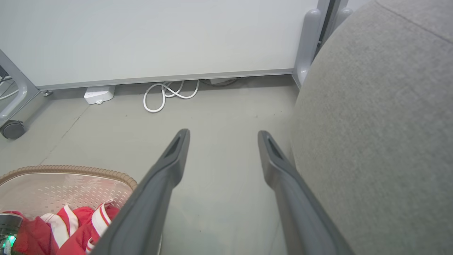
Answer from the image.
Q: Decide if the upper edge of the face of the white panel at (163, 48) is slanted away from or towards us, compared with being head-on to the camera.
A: towards
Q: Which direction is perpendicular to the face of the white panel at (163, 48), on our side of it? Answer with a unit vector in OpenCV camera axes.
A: [-0.02, 0.76, -0.65]
